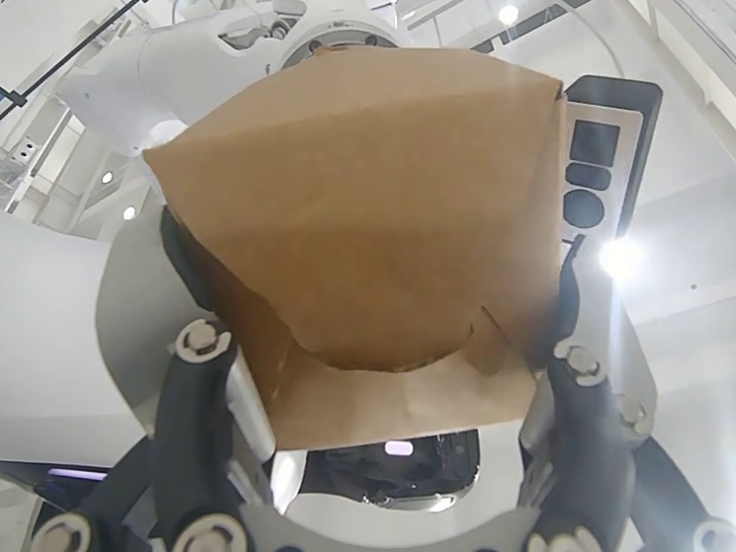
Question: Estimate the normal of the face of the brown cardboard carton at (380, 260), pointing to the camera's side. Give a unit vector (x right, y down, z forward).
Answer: (0.02, 0.49, -0.87)

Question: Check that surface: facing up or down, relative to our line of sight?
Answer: Down.

